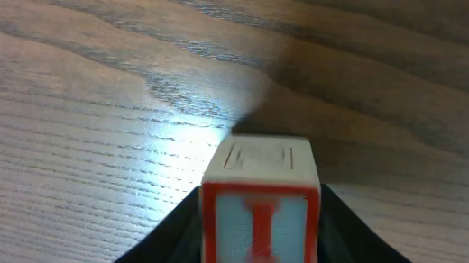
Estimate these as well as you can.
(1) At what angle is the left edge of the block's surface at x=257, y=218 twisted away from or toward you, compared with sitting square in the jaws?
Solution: 3° away from me
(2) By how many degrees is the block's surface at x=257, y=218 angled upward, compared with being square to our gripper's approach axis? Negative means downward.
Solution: 15
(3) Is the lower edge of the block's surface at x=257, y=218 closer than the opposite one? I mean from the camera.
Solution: no
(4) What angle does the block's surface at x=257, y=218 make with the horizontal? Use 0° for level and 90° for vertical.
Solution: 5°
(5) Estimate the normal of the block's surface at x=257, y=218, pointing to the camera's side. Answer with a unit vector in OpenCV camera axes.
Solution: (-0.13, 0.28, -0.95)
